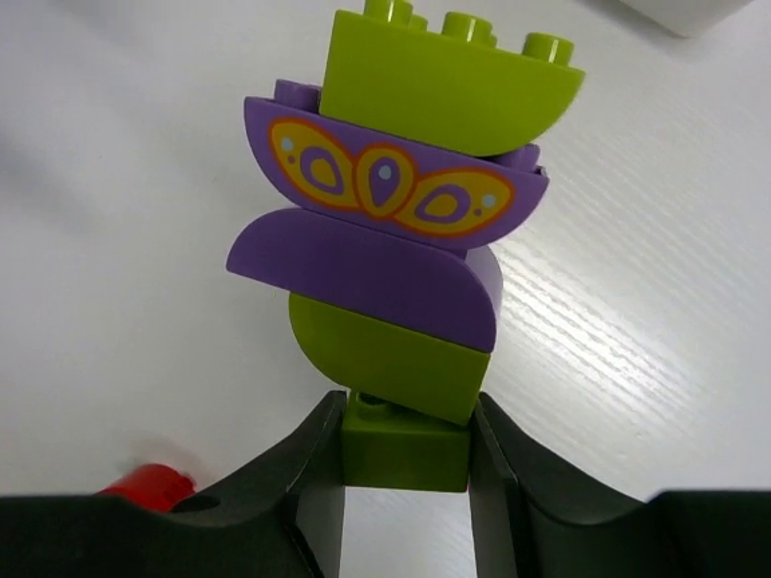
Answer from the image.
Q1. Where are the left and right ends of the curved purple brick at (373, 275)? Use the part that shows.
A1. (236, 231) and (503, 317)

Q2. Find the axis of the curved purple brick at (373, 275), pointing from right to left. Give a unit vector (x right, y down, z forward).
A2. [-0.93, -0.30, 0.19]

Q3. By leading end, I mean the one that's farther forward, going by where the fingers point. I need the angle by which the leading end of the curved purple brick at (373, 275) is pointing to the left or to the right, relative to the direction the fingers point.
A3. left by 71°

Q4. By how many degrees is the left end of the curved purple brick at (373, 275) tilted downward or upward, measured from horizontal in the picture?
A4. up by 18°

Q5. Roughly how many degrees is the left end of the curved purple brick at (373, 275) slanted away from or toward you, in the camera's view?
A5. away by 13°

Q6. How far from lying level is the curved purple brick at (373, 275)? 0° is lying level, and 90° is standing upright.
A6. 4°

